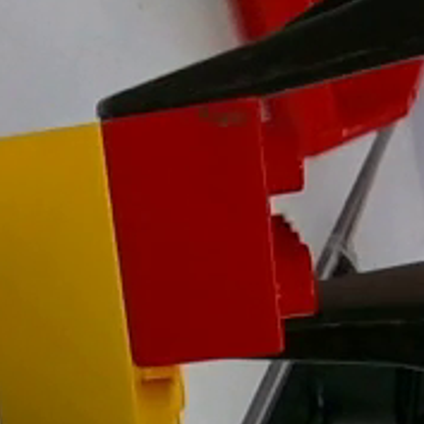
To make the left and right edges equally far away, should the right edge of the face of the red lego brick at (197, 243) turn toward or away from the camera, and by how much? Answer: 0 degrees
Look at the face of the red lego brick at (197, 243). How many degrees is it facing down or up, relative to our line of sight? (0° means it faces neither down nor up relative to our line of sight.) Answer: down by 5 degrees
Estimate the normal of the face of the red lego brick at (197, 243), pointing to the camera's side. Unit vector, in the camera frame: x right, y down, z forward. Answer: x=0.02, y=0.06, z=-1.00
